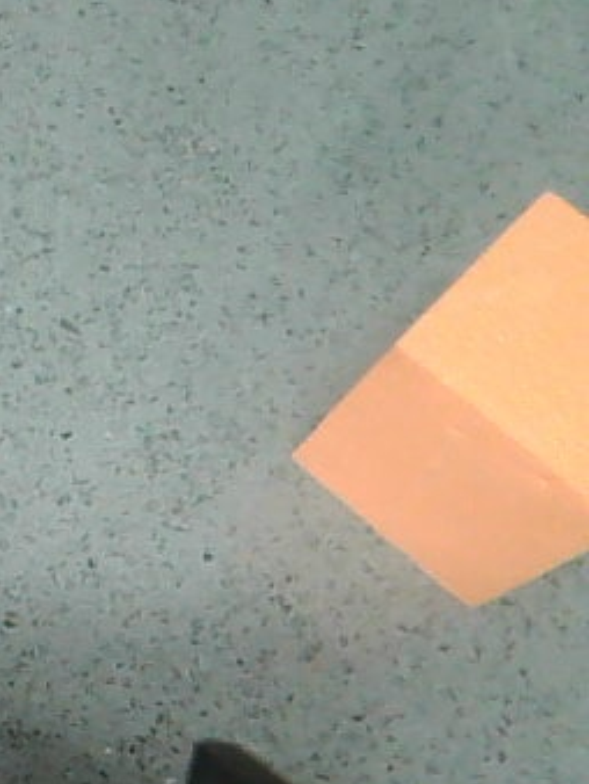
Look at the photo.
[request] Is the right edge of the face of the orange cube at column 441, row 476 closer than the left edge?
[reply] Yep.
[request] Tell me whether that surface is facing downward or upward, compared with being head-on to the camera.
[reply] Down.
